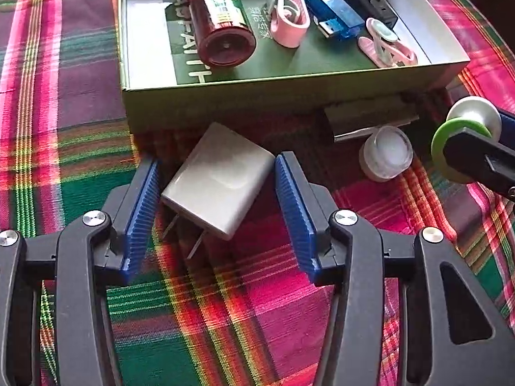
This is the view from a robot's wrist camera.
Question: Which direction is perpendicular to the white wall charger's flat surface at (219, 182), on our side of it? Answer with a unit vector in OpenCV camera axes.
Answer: (0.21, -0.25, -0.95)

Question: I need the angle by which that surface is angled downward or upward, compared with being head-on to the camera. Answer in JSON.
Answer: {"direction": "up", "degrees": 16}

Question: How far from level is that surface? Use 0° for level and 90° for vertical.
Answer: 4°

